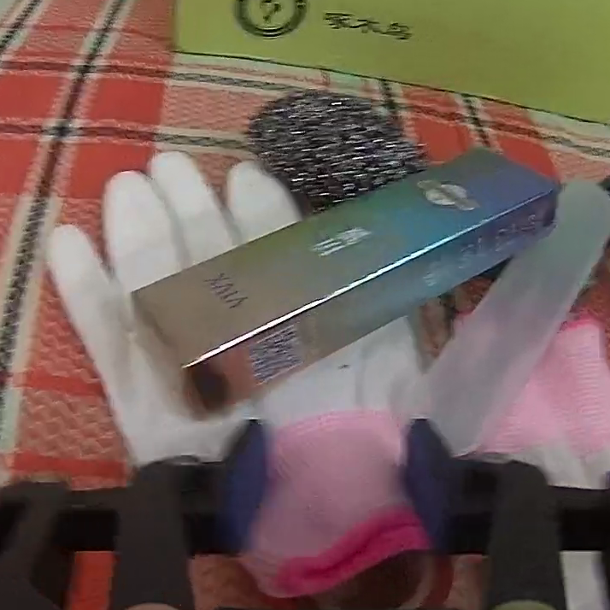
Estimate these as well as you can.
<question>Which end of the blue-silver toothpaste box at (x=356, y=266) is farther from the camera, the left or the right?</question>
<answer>Right.</answer>
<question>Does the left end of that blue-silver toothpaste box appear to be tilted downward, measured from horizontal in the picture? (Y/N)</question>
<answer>Y</answer>
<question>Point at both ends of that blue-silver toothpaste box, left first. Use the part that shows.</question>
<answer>(x=161, y=365) and (x=551, y=168)</answer>
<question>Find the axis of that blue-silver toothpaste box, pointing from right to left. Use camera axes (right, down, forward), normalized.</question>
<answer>(-0.82, 0.42, -0.40)</answer>
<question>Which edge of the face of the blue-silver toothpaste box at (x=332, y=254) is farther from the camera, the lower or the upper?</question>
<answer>Upper.</answer>
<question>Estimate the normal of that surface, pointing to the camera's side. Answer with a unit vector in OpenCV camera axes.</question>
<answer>(-0.03, -0.72, -0.69)</answer>
